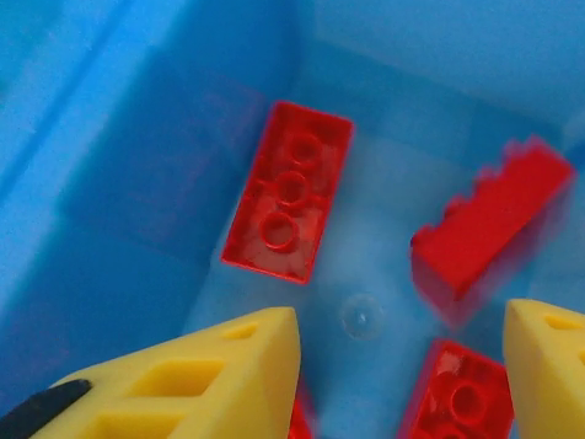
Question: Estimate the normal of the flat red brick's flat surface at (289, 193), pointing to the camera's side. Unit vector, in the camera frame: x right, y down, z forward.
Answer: x=-0.07, y=-0.13, z=-0.99

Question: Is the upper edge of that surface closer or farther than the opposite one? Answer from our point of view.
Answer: farther

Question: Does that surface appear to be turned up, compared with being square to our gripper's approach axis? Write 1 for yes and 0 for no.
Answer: 1

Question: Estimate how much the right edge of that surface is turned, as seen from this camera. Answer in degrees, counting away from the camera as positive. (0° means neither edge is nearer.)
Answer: -5

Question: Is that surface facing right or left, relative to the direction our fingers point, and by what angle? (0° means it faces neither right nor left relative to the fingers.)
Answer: 11 degrees right

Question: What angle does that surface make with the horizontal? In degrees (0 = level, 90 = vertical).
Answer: 2 degrees

